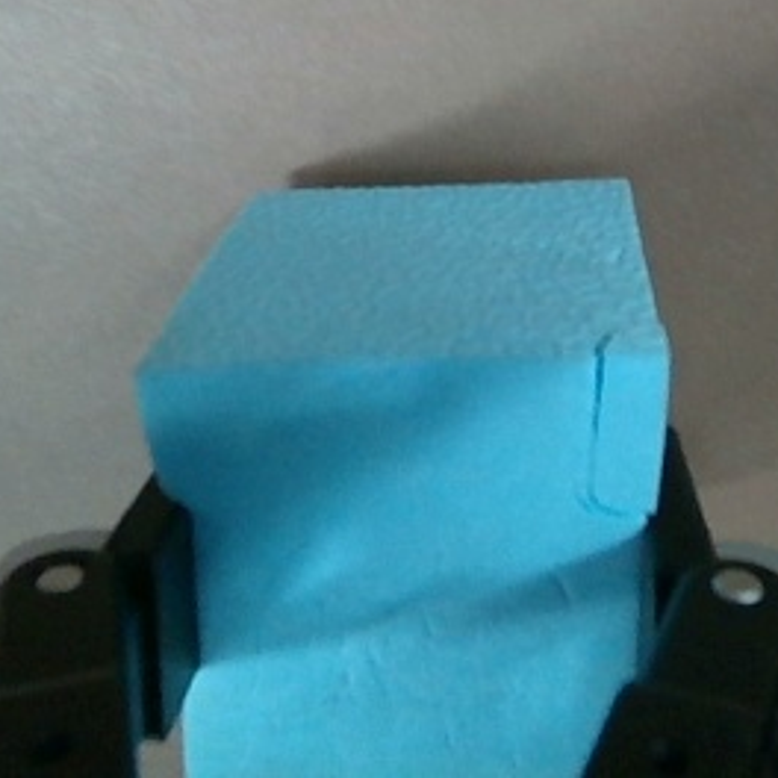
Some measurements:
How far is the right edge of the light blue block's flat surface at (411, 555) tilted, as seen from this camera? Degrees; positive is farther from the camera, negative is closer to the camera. -8
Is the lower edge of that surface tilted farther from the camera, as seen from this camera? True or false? true
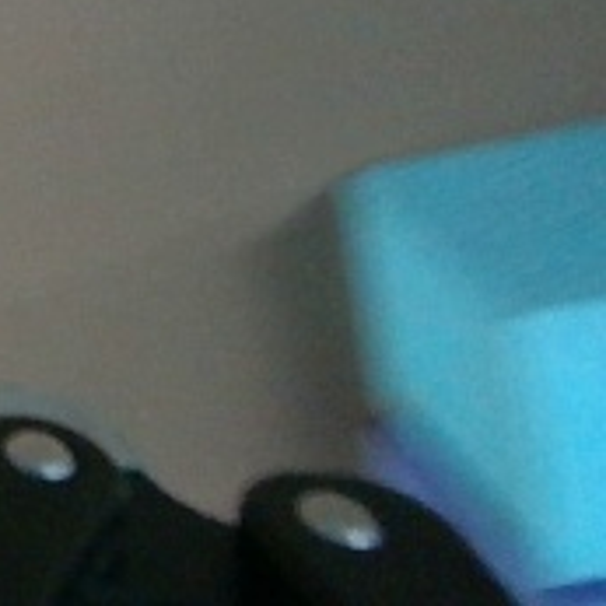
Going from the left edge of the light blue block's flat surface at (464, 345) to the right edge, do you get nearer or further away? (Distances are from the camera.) nearer
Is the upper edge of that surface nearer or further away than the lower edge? nearer
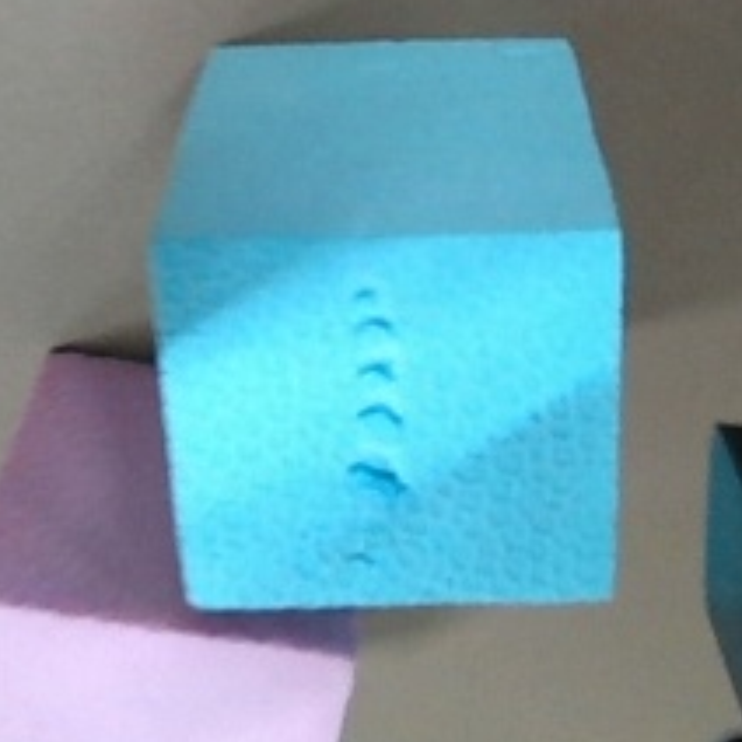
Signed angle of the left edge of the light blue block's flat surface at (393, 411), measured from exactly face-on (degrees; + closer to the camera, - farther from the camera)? -2
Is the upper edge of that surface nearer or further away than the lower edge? nearer
